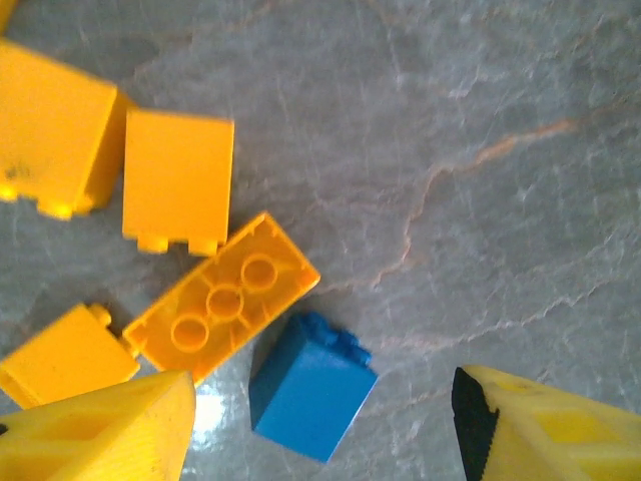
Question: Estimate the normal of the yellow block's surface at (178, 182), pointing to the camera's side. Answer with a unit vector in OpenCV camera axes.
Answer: (0.23, 0.14, -0.96)

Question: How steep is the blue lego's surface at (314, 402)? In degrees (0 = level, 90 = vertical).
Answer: 4 degrees

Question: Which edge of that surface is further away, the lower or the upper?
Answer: lower

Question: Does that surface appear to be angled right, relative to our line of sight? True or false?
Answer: true

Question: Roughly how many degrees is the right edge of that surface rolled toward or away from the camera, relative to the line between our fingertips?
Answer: away by 12 degrees

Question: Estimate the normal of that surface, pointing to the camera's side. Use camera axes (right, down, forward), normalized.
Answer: (0.20, 0.19, -0.96)

